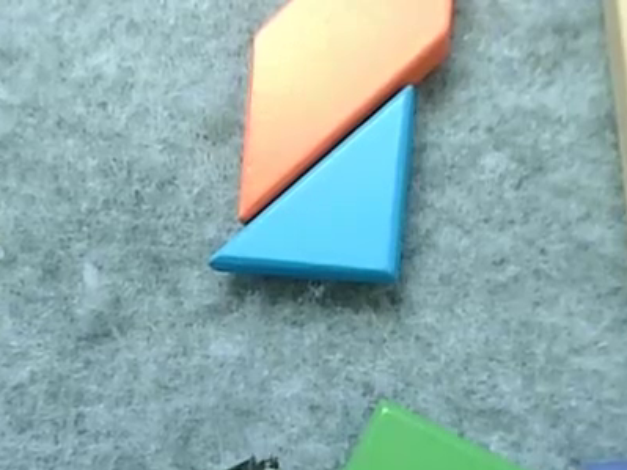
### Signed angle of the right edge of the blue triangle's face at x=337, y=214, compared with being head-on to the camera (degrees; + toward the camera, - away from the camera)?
7

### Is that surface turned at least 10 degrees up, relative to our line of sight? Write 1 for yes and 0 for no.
1

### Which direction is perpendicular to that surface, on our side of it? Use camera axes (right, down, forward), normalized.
x=-0.15, y=-0.29, z=-0.94

